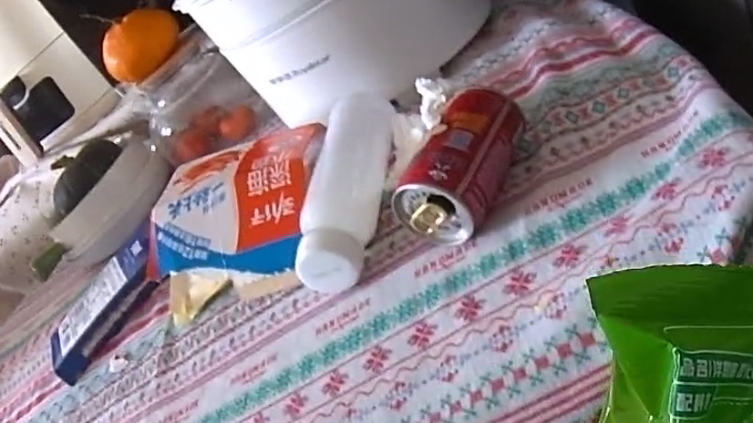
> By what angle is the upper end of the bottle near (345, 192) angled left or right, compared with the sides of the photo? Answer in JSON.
{"direction": "right", "degrees": 12}
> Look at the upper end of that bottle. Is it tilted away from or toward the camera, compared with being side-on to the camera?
Away.
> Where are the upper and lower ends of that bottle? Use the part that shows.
(368, 92) and (324, 293)
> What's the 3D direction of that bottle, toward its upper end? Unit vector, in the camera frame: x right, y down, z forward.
x=0.10, y=-0.69, z=0.72
